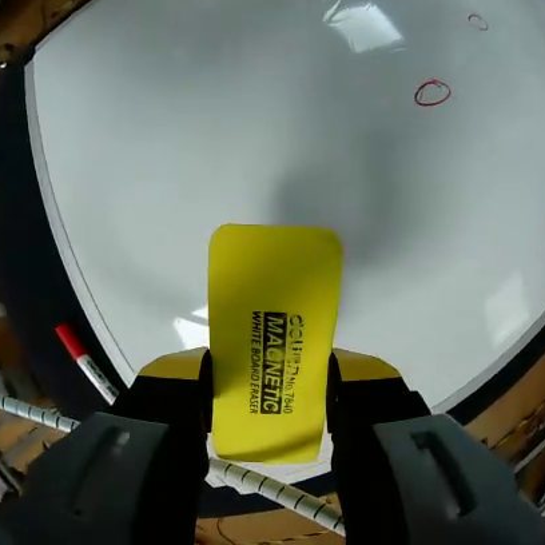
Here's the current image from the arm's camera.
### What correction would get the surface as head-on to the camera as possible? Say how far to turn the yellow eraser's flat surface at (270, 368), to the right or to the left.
0 deg

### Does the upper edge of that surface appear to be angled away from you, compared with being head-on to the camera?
Nope

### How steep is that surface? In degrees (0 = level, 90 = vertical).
4 deg

